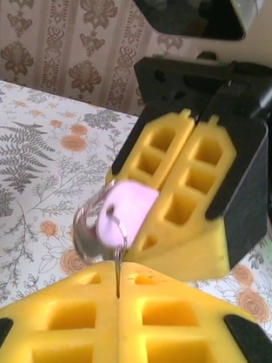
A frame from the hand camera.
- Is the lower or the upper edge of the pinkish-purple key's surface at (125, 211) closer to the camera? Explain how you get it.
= Normal (right, down, forward): [0.76, 0.29, -0.58]
Result: upper
